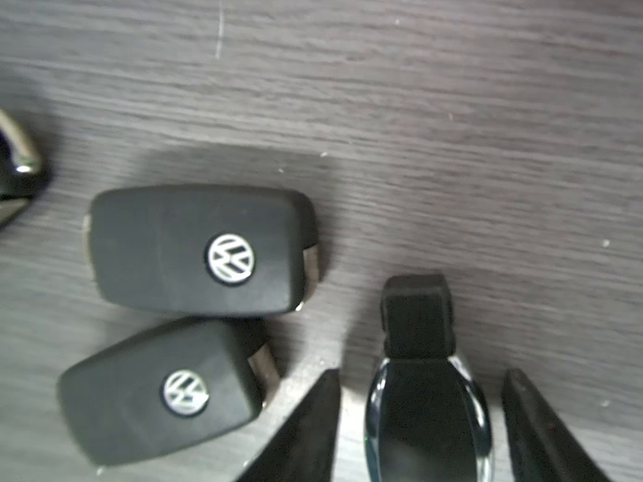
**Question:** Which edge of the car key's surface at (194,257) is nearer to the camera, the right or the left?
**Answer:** The right edge

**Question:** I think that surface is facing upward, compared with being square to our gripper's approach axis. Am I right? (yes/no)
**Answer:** Yes

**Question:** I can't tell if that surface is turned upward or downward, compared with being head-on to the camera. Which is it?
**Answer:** Downward

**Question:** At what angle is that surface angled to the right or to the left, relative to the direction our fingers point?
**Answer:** To the left by 5 deg

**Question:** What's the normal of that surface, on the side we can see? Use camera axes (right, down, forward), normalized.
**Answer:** [-0.41, 0.20, -0.89]

